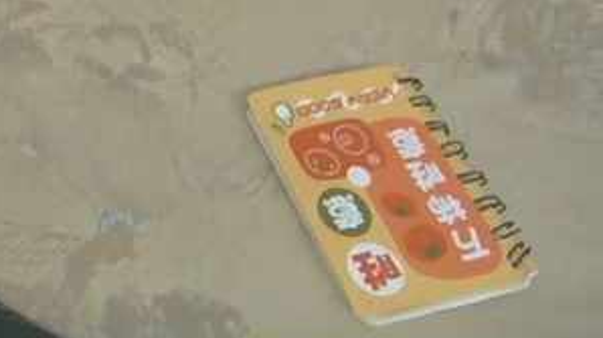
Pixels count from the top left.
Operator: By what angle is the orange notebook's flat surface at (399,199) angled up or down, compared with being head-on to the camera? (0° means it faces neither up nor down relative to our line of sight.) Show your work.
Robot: Normal (right, down, forward): x=0.45, y=-0.37, z=-0.82
Result: 24 degrees up
